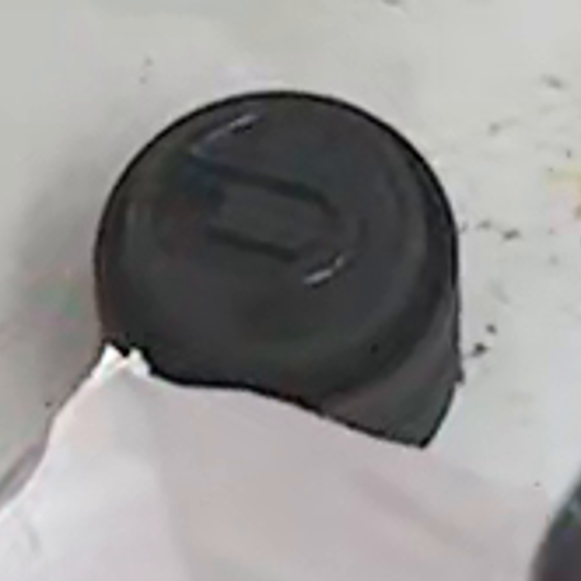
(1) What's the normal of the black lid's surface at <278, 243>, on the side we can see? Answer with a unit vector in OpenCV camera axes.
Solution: (-0.03, -0.52, -0.86)
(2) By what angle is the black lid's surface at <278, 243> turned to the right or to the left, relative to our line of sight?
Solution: left by 2 degrees
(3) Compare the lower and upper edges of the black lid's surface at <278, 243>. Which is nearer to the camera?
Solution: lower
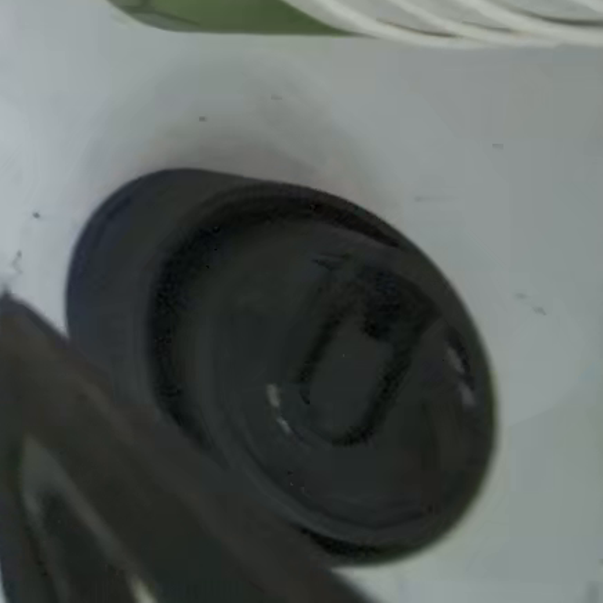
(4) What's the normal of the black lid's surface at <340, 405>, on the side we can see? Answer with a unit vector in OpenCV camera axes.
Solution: (0.51, 0.10, -0.86)
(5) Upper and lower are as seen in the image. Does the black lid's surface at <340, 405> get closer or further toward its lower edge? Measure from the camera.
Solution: further
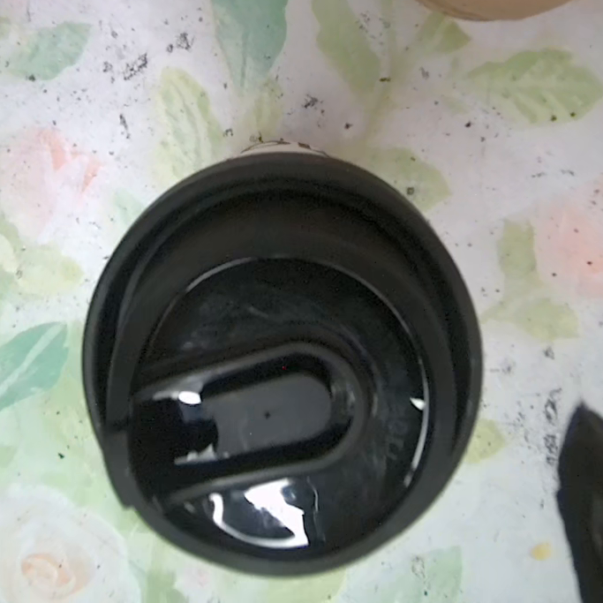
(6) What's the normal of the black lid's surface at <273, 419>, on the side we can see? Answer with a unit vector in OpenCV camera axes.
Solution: (0.07, 0.35, -0.94)
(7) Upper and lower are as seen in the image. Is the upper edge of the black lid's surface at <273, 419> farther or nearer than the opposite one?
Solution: nearer
